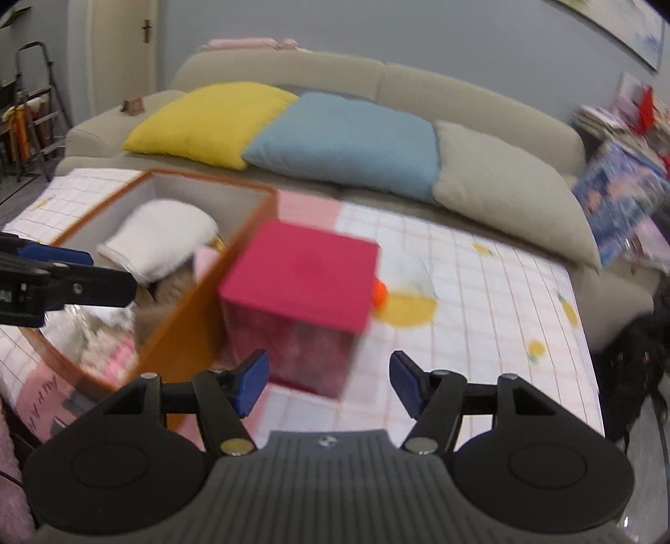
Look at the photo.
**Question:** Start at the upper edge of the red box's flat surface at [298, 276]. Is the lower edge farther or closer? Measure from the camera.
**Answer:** closer

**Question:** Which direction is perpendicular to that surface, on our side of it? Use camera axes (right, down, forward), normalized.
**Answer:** [0.13, -0.73, -0.67]

